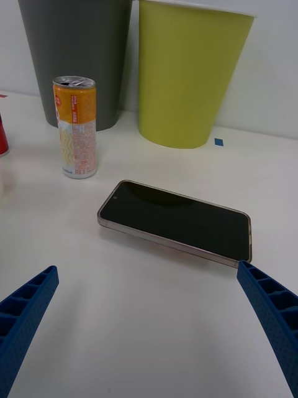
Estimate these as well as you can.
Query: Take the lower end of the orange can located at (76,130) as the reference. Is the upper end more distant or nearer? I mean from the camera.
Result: Nearer
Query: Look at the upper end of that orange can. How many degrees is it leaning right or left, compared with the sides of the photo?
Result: 4 degrees left
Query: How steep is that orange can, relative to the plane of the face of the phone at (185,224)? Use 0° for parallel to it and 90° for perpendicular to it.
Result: 89 degrees
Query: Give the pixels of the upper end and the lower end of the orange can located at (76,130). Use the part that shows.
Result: (72,76) and (80,178)
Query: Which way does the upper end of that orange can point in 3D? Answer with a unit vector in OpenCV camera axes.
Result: [0.11, -0.77, -0.62]
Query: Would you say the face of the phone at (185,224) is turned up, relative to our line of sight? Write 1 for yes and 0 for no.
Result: 1
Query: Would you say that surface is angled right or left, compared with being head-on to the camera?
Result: Right
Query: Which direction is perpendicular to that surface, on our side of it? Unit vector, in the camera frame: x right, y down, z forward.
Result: [0.12, -0.77, -0.62]
